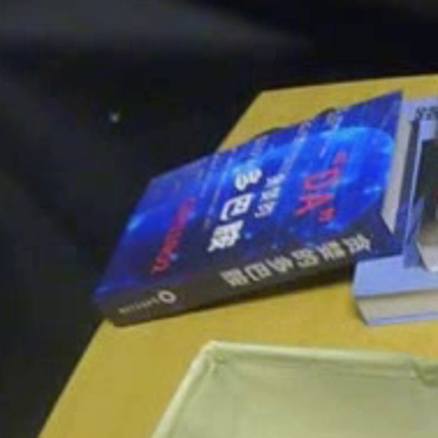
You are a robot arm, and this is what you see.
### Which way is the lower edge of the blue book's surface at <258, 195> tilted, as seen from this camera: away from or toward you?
Toward

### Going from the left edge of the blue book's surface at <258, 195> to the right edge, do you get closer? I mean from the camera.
Yes

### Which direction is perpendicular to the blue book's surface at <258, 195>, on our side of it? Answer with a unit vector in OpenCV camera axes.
x=-0.56, y=-0.67, z=-0.50

